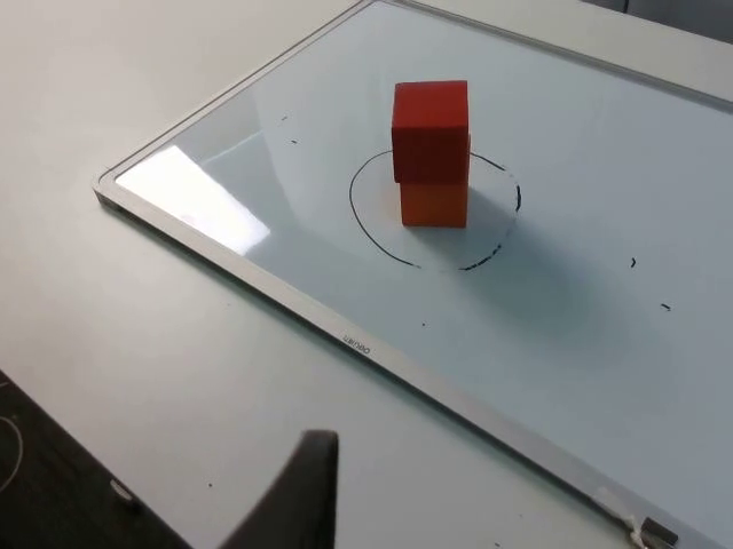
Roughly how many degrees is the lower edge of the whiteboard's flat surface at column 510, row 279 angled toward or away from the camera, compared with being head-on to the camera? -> 41° toward the camera
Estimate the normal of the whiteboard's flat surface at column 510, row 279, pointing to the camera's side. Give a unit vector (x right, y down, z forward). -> [-0.07, -0.67, -0.74]
